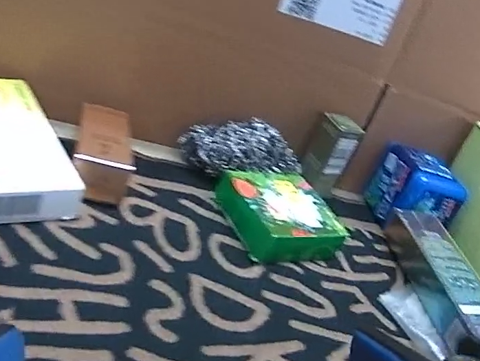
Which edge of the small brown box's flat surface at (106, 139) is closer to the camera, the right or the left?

Left.

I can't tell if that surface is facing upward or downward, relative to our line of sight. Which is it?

Up.

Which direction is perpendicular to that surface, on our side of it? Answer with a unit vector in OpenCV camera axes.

(0.35, -0.85, -0.40)

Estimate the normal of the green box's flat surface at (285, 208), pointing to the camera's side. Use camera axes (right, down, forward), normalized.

(0.37, -0.79, -0.49)

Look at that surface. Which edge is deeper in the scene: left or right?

Right.

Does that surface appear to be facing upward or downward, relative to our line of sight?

Up.

